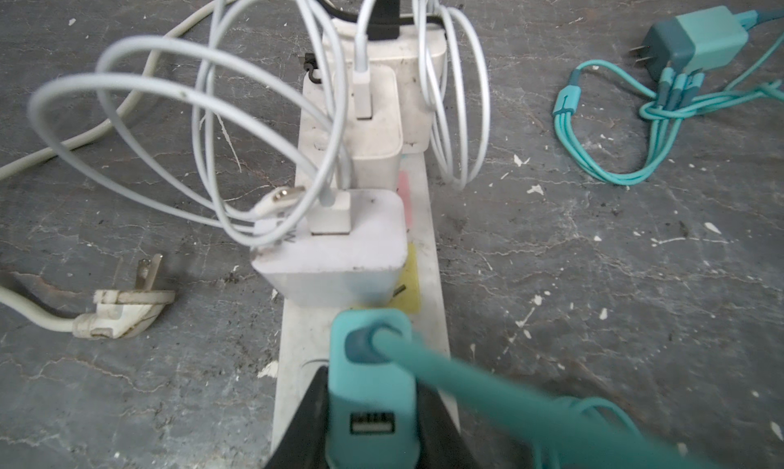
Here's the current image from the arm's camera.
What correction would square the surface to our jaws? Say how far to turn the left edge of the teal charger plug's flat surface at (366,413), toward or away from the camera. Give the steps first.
Normal (right, down, forward): (0.03, -0.27, -0.96)
Line between the fingertips: (1.00, 0.00, 0.07)
Result: Turn it toward the camera by 2 degrees
